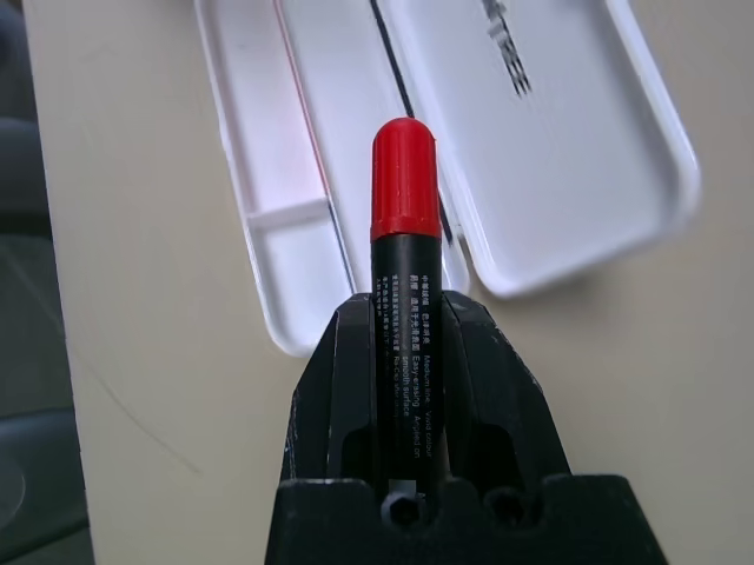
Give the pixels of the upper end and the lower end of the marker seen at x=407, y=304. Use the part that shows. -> x=401, y=118 and x=412, y=497
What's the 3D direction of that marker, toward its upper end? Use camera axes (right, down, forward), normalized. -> [-0.02, -0.98, 0.22]
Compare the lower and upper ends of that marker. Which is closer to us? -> lower
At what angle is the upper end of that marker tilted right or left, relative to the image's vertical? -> 2° left
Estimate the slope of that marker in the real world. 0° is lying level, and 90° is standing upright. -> 0°
